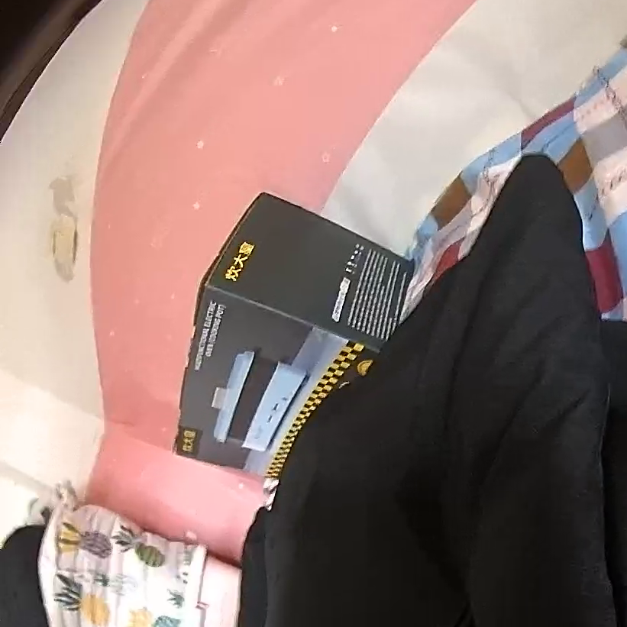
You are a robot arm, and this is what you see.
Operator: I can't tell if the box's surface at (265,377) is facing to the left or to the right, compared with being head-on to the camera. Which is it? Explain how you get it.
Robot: Normal (right, down, forward): [-0.20, 0.72, -0.66]
Result: left
